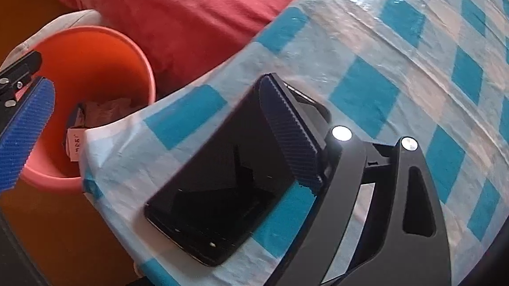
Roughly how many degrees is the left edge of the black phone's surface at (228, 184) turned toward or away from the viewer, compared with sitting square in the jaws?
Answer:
9° away from the viewer
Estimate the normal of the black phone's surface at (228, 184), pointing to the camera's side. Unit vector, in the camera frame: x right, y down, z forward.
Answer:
(0.16, -0.23, -0.96)
